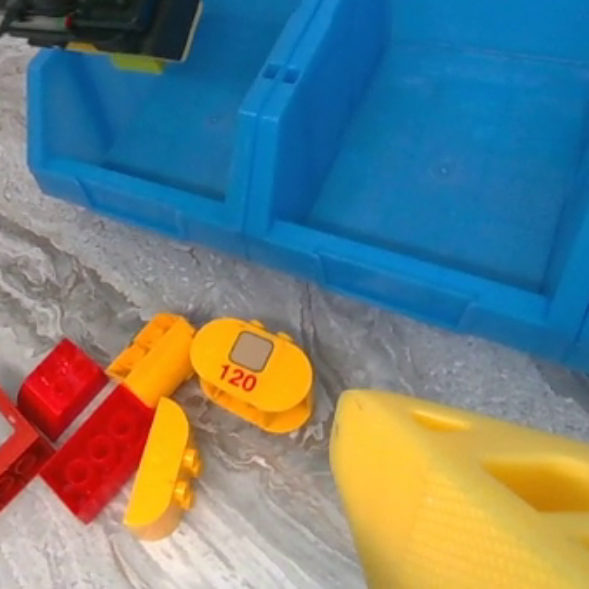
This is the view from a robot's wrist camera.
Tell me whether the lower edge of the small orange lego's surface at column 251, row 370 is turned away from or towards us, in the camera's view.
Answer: towards
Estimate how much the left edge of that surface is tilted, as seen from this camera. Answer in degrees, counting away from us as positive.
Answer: 5
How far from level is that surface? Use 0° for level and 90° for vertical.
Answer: 1°
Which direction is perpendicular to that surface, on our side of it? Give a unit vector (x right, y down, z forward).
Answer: (-0.04, -0.49, -0.87)
